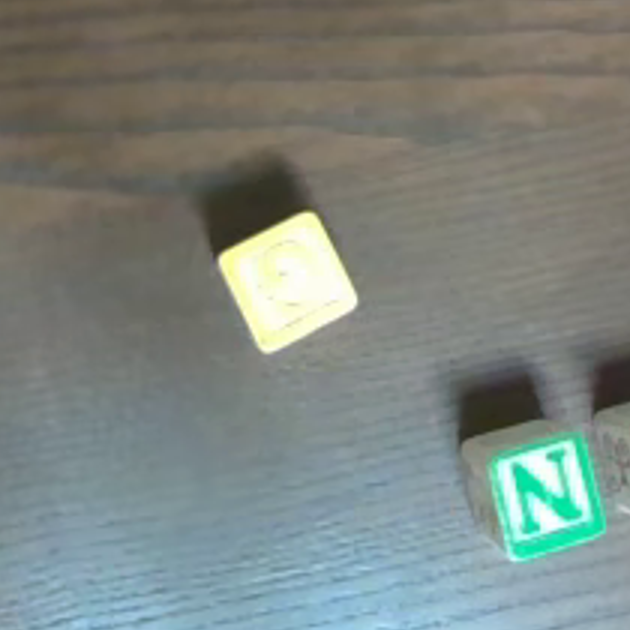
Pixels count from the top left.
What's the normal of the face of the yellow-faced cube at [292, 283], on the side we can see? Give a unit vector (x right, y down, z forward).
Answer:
(0.12, 0.02, -0.99)
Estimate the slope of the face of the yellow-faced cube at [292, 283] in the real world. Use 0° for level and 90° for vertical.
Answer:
0 deg
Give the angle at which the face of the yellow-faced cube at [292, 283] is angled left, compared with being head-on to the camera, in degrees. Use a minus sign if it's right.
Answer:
-5
